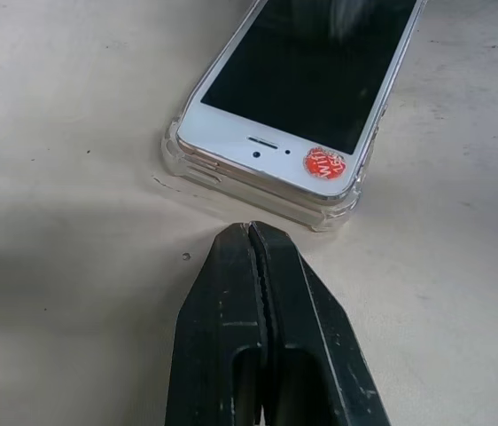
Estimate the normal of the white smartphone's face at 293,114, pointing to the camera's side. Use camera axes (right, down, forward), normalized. x=0.08, y=-0.43, z=-0.90
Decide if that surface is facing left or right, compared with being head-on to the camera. right
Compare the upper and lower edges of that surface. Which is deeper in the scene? upper
